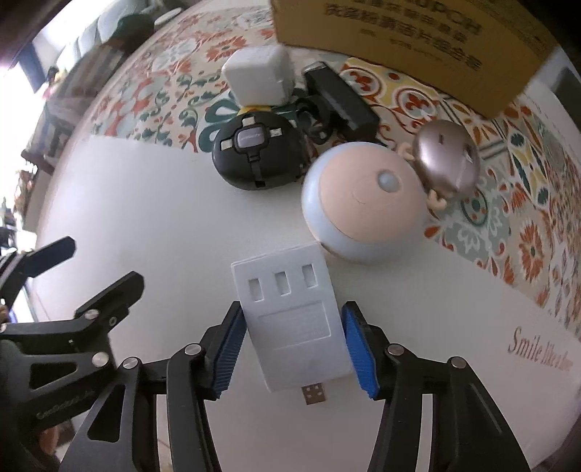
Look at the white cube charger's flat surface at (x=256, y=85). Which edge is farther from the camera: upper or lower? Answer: Lower.
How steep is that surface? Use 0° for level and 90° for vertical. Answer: 85 deg.
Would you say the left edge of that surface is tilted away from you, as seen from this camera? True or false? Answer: True.
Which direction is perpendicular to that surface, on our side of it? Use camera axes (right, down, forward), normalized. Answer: (-0.25, 0.94, -0.22)
